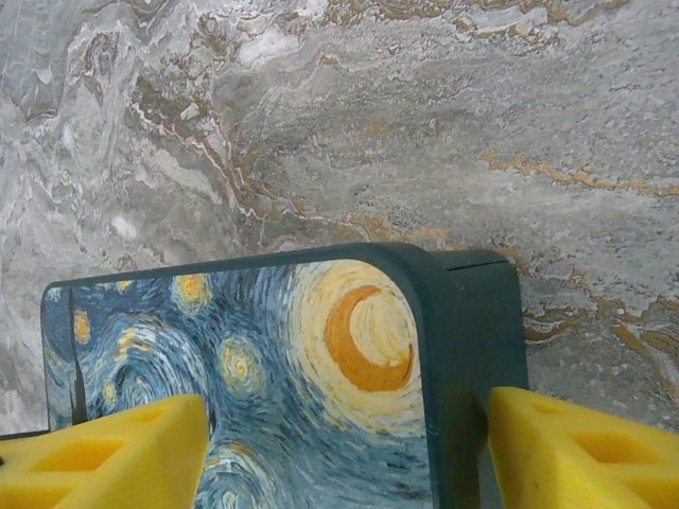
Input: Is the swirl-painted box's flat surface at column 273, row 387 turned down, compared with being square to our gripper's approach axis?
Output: No.
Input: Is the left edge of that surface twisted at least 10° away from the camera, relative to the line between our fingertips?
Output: Yes.
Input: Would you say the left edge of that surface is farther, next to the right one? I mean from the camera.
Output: Yes.
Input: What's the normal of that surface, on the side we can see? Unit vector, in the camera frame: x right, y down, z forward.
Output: [-0.56, 0.03, -0.83]
